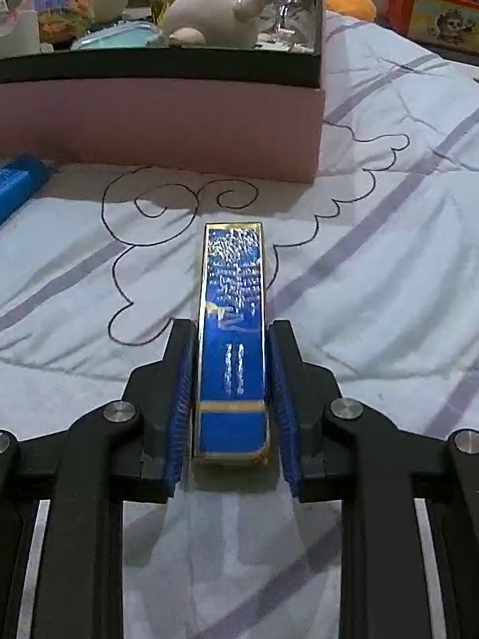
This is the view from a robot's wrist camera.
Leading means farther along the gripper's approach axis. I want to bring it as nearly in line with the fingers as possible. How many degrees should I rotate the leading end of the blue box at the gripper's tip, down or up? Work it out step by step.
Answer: Ends: upper (232, 222); lower (231, 464)
Axis, lower to upper (right, down, forward): (-0.01, -0.87, 0.49)
Fingers: (-0.03, -0.46, 0.89)
Result: turn it down by 33°
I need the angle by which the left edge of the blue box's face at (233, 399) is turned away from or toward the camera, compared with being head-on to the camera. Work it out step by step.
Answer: Normal (right, down, forward): (0.04, -0.39, -0.92)
Result: toward by 1°
